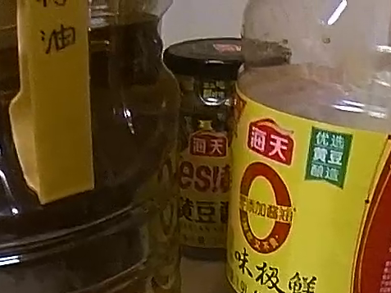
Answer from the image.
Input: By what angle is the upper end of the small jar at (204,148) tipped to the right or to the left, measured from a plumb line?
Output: 1° to the left
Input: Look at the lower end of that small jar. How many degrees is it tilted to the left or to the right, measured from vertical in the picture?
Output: 2° to the left
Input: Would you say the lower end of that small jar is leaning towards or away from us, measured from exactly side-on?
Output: away from us
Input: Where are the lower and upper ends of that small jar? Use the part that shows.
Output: (203,260) and (209,38)
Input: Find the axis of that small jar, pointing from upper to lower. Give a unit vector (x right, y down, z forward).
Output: (0.01, 0.95, 0.30)
